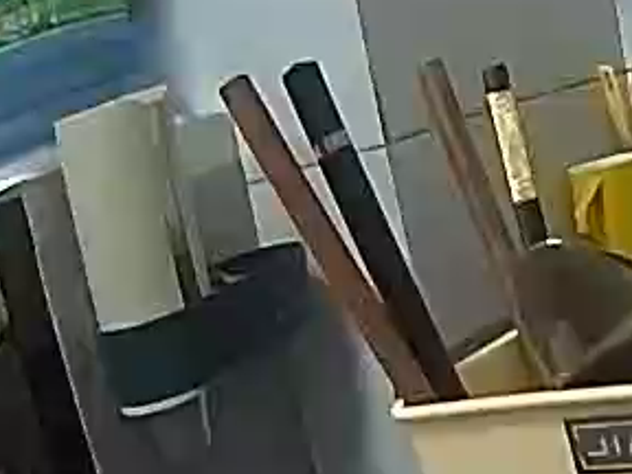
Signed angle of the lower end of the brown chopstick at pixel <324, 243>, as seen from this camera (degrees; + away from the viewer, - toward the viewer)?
-3
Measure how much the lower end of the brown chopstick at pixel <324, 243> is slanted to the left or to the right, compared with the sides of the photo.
Right by 31°
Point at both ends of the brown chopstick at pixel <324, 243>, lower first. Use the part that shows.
<425, 408> and <229, 77>
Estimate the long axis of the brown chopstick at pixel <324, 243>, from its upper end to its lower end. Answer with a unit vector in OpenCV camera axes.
[0.53, 0.85, -0.06]
